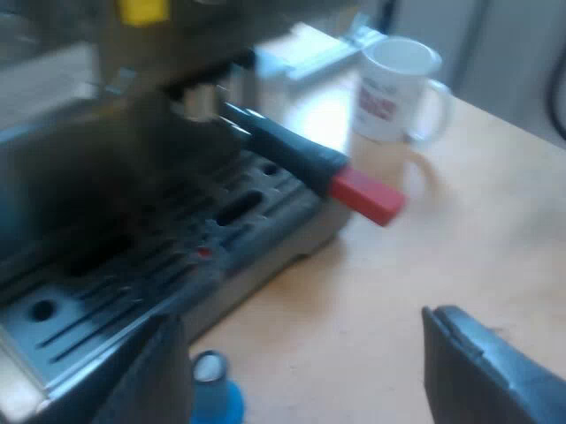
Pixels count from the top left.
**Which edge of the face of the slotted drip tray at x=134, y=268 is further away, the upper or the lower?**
the upper edge

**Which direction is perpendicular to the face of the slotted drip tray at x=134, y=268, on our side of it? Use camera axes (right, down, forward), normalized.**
[0.08, -0.72, -0.69]

